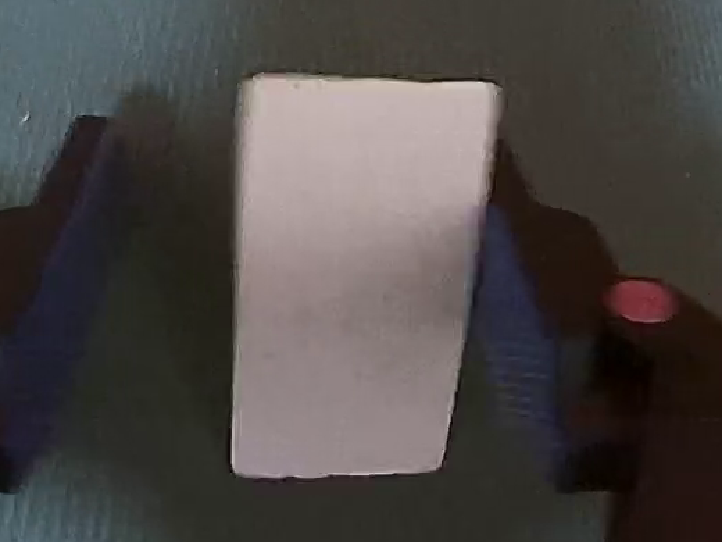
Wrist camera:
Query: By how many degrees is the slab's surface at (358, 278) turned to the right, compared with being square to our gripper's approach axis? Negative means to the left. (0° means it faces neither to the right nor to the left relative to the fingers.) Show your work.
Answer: Normal (right, down, forward): (0.12, 0.45, -0.88)
Fingers: (-0.08, -0.63, 0.77)
Result: 2
